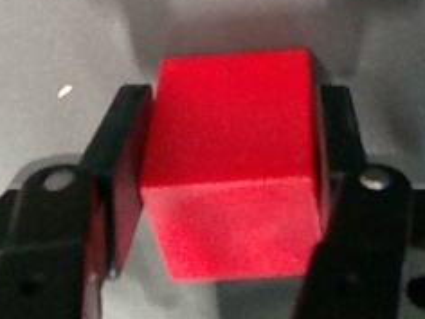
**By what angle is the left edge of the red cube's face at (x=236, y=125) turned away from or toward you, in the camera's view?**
Away by 6°

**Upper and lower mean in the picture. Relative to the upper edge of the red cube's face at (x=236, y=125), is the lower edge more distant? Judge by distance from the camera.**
No

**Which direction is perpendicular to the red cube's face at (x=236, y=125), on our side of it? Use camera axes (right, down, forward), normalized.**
(-0.11, -0.56, -0.82)

